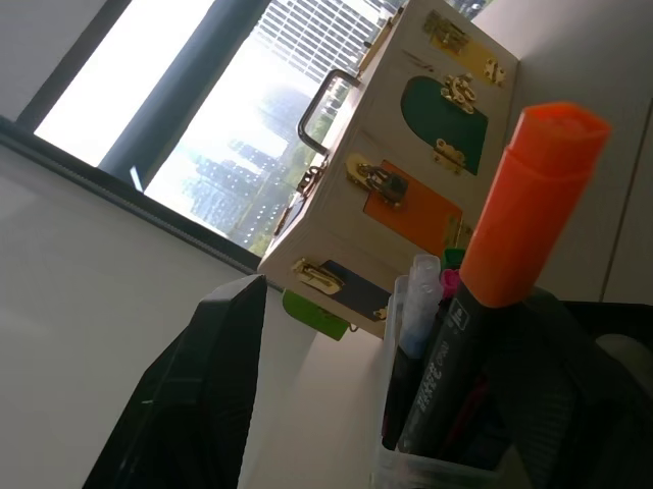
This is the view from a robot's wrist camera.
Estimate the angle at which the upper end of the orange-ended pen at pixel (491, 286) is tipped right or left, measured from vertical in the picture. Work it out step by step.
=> Ends: upper (573, 104); lower (412, 457)
Result: Right by 24°.
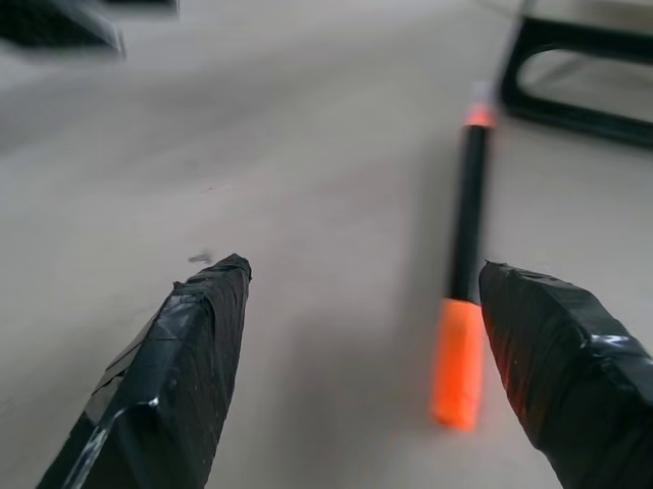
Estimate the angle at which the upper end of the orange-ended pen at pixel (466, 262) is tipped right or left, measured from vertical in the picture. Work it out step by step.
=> Ends: upper (478, 97); lower (451, 428)
Result: Right by 5°.
